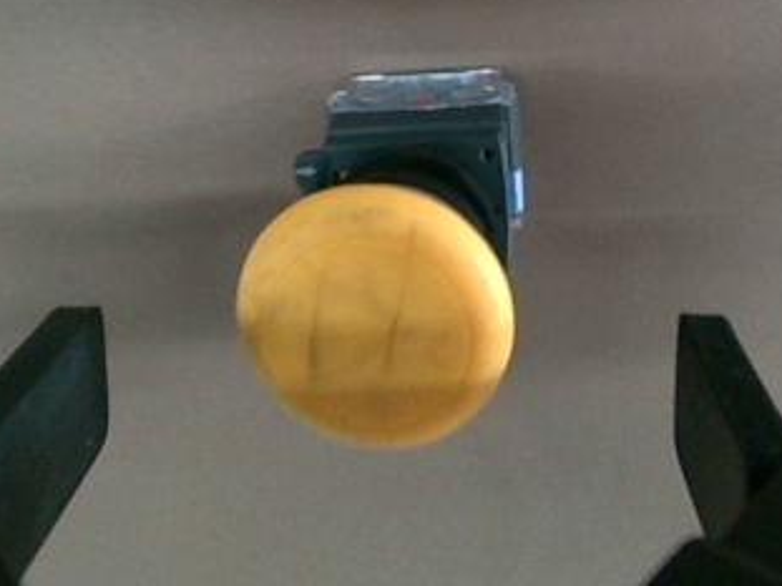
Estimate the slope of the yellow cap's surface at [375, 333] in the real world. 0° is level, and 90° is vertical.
5 degrees.
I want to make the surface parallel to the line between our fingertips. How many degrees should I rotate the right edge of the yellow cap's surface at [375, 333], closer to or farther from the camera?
Turn it farther from the camera by 6 degrees.
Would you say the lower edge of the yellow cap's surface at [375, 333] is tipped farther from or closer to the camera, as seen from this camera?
Farther from the camera.
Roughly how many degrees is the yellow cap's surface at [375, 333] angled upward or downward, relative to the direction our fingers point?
Downward by 3 degrees.
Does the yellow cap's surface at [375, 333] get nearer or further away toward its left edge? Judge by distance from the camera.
Further away.
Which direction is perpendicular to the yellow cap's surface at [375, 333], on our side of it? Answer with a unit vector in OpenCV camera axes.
(-0.16, 0.45, -0.88)
